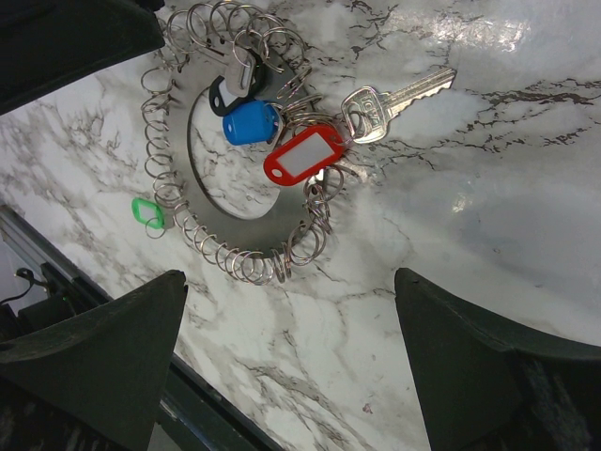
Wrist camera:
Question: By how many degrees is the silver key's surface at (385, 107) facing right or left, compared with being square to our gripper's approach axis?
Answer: 40° left

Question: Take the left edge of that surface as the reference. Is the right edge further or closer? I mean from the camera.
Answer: closer

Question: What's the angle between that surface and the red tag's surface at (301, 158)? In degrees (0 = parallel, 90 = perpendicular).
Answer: 27°

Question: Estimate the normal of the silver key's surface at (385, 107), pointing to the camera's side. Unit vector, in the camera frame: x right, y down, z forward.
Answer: [-0.60, 0.31, -0.74]

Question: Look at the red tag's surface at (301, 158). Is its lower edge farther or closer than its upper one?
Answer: farther

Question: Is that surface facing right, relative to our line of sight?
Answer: nope

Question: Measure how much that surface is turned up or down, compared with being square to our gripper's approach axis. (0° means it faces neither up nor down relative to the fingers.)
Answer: 7° up

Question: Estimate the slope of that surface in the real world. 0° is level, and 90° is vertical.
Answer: 27°

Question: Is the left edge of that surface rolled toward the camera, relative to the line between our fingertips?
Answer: nope

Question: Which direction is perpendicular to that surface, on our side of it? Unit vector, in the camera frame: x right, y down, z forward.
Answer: [-0.29, 0.65, -0.70]

